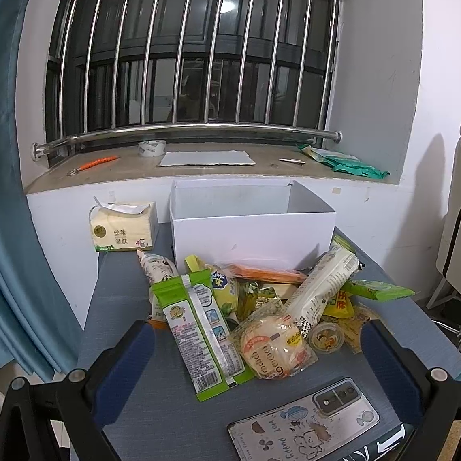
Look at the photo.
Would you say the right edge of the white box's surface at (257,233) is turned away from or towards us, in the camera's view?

away

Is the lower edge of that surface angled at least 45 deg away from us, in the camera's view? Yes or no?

no

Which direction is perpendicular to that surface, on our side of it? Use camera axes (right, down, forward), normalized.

[0.24, 0.47, -0.85]

